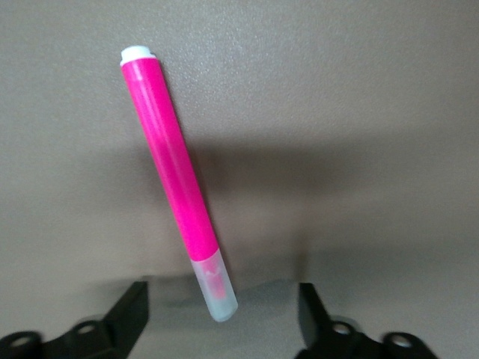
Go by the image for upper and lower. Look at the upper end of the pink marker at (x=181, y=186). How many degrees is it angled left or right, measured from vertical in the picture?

19° left

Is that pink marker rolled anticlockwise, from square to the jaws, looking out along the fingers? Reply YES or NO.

YES

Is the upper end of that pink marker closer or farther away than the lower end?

closer

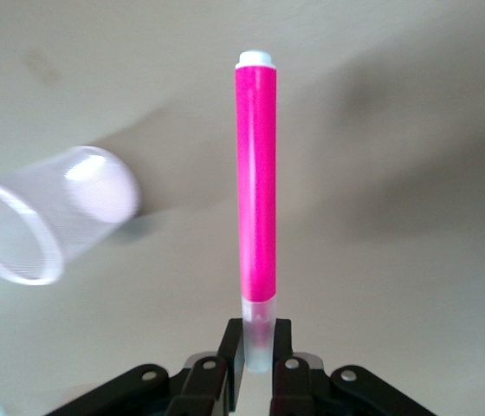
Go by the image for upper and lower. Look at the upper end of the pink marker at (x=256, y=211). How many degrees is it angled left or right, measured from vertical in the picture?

1° left

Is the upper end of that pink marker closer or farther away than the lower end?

closer

